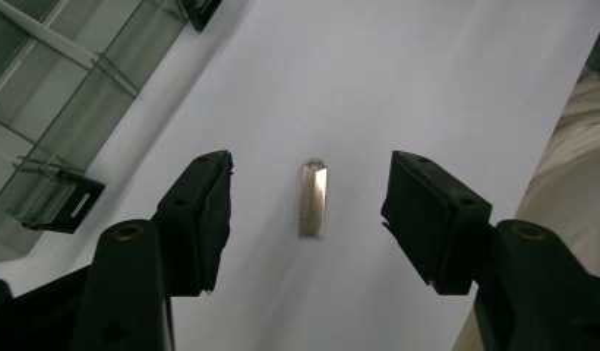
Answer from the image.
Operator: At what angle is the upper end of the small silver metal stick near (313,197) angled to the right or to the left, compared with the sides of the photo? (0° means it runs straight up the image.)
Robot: right by 3 deg
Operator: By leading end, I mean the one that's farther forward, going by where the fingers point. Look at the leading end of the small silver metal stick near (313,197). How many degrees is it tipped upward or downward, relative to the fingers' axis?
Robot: up by 63 deg
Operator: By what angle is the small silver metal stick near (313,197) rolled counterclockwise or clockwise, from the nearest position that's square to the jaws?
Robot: CW by 4 deg
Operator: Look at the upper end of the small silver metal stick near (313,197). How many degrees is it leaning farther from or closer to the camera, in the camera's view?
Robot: farther by 5 deg
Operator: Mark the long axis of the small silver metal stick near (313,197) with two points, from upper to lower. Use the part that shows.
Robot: (315,159) and (310,235)
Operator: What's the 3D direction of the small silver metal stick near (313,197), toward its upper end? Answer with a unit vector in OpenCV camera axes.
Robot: (0.06, -0.99, 0.15)
